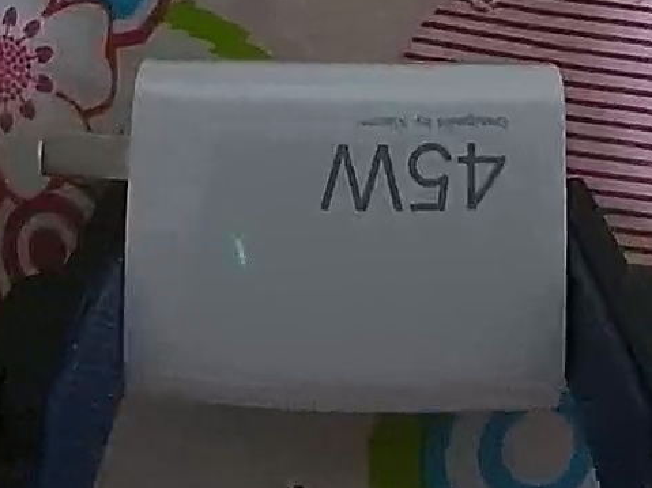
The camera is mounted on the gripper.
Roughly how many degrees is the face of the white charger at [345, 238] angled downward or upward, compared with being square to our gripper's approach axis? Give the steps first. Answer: Normal (right, down, forward): [-0.06, 0.04, -1.00]
Fingers: [0.02, -0.54, 0.84]
Result: Up by 30 degrees
